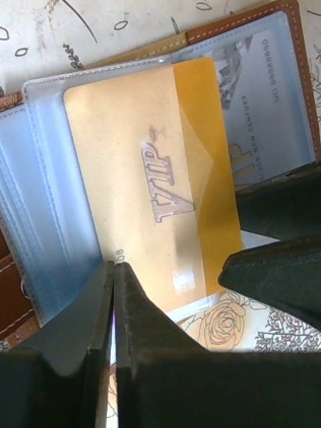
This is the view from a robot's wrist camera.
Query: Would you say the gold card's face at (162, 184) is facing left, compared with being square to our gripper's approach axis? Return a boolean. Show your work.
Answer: Normal (right, down, forward): x=0.48, y=0.17, z=-0.86
Fingers: x=-0.06, y=-0.77, z=0.64
Result: False
